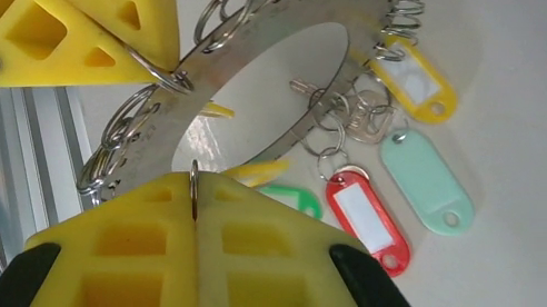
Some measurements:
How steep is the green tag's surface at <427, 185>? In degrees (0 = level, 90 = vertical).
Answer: 4 deg
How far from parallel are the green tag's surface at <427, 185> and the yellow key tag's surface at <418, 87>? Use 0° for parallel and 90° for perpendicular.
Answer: 3 deg
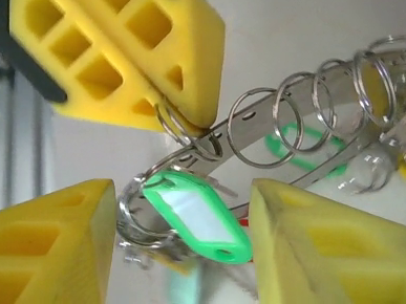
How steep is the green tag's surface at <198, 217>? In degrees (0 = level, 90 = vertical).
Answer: 52 deg
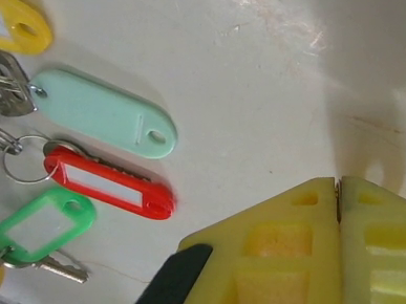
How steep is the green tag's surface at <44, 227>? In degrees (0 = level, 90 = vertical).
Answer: 6 deg
